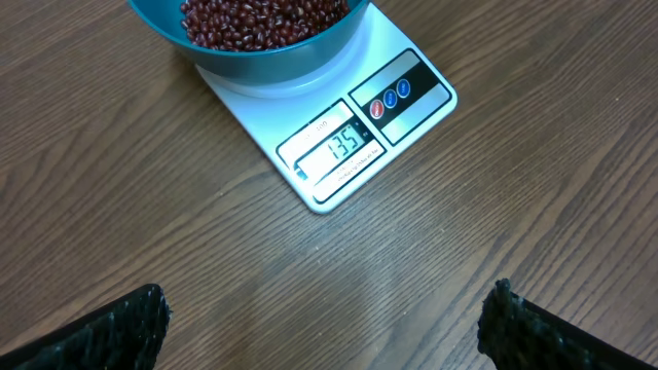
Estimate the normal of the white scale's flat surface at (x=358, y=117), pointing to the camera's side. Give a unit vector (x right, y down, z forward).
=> x=0.05, y=-0.16, z=-0.99
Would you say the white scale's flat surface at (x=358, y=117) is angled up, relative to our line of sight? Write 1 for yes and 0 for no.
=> 1
